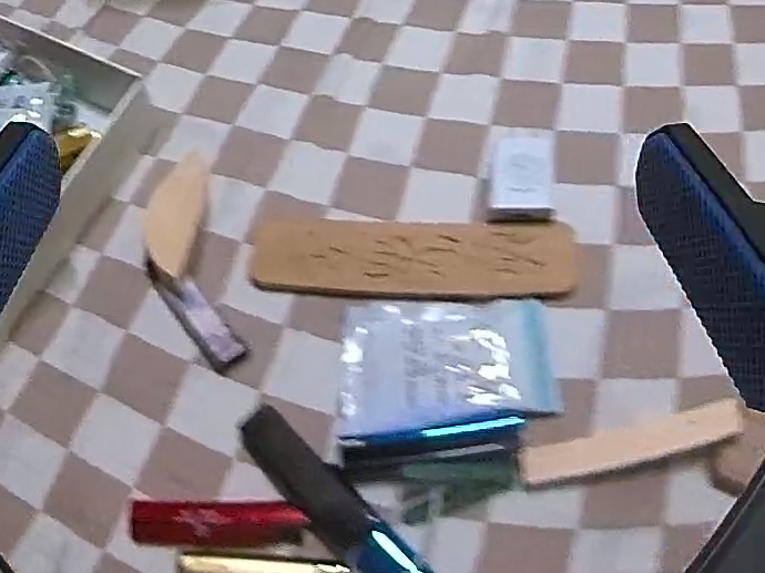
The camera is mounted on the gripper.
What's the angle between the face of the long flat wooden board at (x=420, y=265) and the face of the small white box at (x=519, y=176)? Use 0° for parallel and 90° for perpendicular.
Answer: 1 degree
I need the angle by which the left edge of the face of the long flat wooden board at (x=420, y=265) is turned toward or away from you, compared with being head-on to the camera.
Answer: 4 degrees away from me
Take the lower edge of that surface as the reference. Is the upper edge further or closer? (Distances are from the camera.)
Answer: further
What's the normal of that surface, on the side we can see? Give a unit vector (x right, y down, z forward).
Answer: [-0.10, -0.40, -0.91]
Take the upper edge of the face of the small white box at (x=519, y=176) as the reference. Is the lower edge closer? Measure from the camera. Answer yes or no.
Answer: yes
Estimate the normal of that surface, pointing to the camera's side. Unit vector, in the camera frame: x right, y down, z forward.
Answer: [-0.12, -0.39, -0.91]
